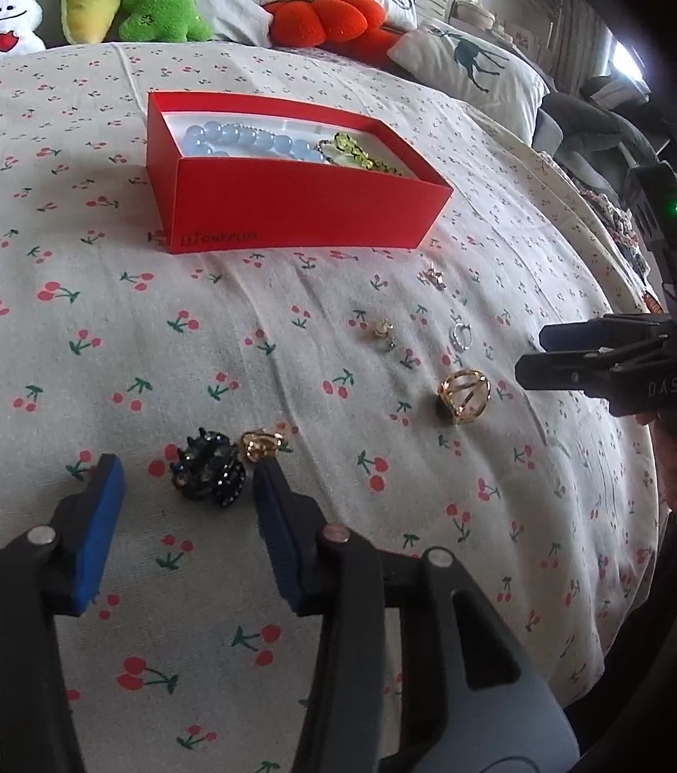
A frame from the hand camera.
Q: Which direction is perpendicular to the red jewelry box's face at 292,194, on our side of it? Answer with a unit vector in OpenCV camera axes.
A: [0.38, 0.87, -0.31]
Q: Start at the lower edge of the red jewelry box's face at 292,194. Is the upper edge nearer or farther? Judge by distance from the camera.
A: nearer
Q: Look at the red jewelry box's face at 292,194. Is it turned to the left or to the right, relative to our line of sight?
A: right
